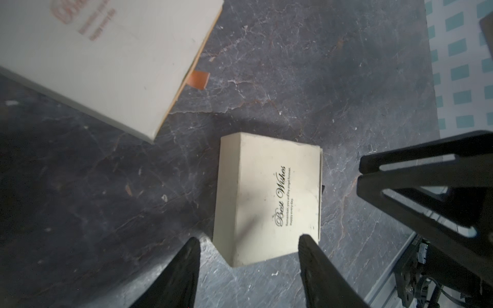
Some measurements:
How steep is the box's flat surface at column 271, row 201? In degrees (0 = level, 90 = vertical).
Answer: 2 degrees
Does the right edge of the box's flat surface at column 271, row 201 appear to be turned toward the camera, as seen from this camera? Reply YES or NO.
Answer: NO
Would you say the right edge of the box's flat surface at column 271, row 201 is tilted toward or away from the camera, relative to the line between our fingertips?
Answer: away from the camera
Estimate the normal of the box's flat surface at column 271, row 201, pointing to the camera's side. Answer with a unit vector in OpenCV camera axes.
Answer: (0.47, -0.03, -0.88)
